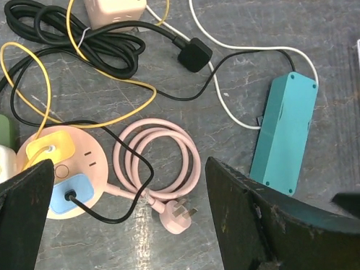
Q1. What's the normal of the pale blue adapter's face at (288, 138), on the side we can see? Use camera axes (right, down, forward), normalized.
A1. (0.34, -0.06, -0.94)

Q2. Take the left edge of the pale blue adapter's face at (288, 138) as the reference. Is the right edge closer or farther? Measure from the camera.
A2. farther

